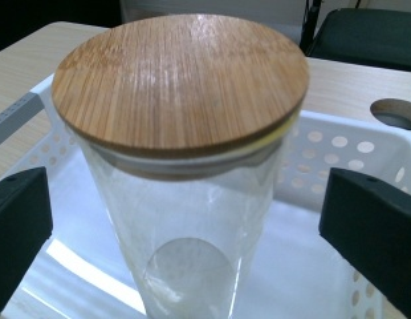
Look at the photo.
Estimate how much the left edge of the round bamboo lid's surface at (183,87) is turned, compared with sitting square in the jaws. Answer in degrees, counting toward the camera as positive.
-6

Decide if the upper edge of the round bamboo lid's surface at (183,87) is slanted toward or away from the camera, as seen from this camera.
away

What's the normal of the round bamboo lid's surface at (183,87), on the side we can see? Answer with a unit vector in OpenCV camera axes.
x=0.02, y=-0.68, z=-0.73

